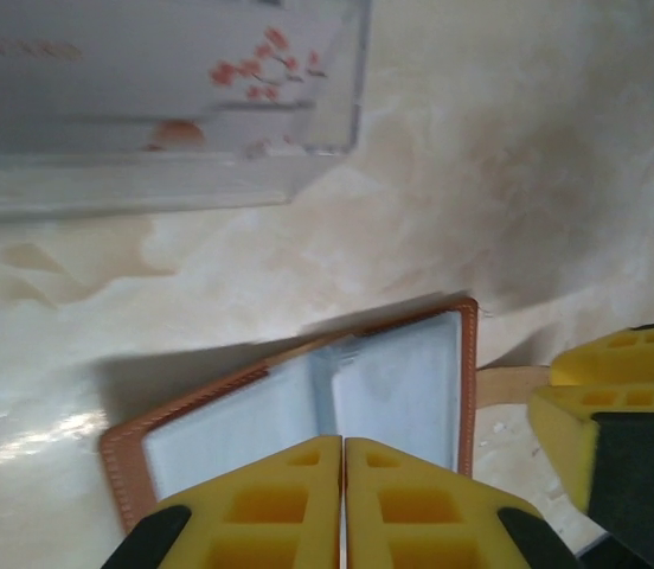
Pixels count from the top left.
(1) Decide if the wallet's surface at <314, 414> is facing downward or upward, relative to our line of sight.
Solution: Down.
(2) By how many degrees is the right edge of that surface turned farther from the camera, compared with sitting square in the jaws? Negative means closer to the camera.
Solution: 29
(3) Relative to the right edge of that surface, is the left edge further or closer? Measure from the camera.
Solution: Closer.
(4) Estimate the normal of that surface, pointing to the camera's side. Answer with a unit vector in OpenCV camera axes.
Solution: (0.46, 0.28, -0.84)
